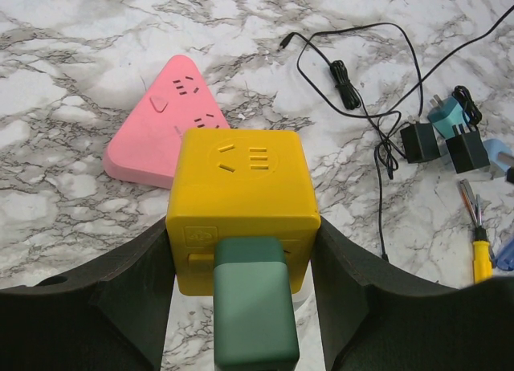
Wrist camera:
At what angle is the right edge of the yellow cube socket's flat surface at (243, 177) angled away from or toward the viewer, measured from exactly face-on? away by 3°
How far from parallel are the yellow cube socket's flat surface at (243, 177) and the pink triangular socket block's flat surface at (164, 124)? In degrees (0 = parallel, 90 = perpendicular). 36°
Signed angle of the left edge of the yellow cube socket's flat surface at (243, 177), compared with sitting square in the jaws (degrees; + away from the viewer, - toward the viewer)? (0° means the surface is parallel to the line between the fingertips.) -4
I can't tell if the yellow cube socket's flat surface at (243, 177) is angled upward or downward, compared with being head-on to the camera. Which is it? up
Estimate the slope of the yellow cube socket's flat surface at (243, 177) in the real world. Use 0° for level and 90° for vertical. 36°
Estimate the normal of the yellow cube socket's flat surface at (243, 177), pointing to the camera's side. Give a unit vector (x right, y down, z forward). [0.06, -0.71, -0.70]
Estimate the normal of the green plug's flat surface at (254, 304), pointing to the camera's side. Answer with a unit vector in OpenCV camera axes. [0.08, -0.69, -0.72]
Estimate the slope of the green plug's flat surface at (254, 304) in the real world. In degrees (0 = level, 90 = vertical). 34°
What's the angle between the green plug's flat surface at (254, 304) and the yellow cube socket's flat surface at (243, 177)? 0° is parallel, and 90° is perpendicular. 2°
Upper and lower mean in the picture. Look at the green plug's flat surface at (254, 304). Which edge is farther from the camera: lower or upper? upper
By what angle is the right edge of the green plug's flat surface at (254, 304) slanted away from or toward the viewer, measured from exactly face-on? away by 4°
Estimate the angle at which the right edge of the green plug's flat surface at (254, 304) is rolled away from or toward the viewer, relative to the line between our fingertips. away by 5°
